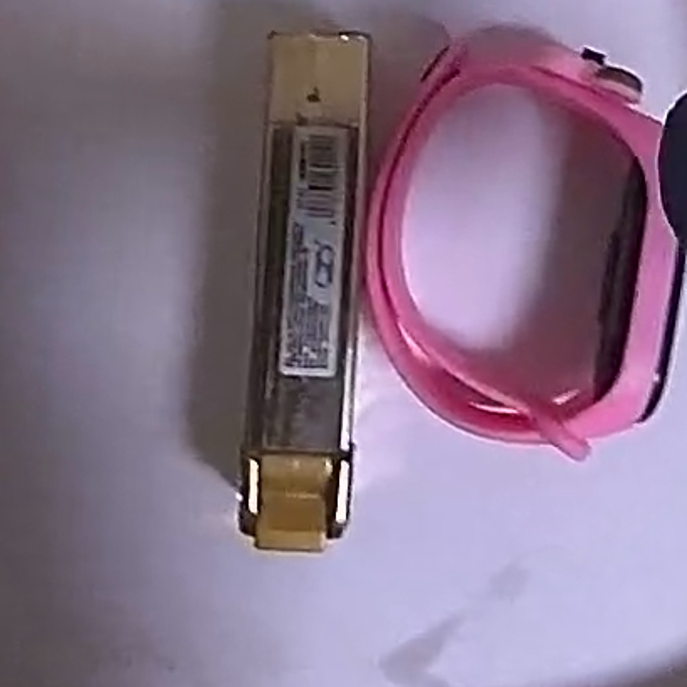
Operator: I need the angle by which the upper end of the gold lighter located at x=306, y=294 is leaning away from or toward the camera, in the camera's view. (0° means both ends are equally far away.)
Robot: Toward the camera by 7°
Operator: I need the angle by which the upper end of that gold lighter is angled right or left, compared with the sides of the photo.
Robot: Right by 3°
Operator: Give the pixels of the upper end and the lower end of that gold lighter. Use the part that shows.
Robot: x=316, y=30 and x=292, y=554
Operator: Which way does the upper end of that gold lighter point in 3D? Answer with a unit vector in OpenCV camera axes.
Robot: (0.03, -0.99, -0.16)
